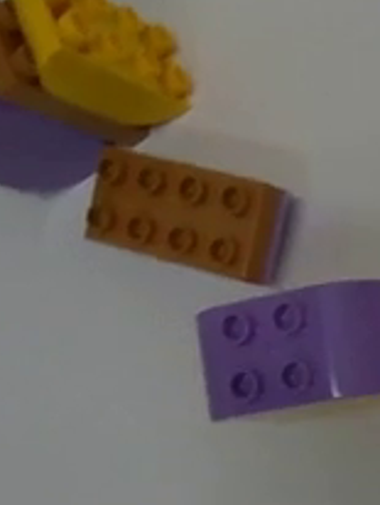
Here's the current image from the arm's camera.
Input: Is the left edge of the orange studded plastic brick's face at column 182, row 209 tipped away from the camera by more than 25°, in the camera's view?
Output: Yes
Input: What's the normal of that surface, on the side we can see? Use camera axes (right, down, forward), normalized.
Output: [-0.56, -0.07, -0.83]
